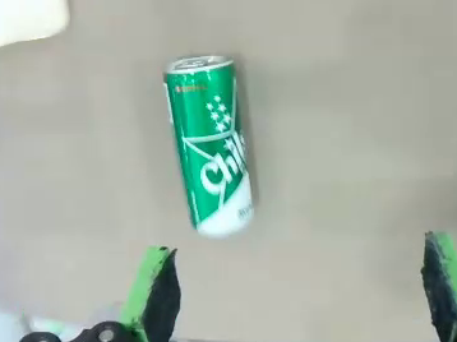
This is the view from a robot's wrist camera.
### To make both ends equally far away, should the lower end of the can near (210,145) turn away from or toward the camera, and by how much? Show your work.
Ends: lower (226,235); upper (197,55)
Axis, upper to lower (right, down, forward): (0.14, 0.92, 0.37)
Result: turn it toward the camera by 19°

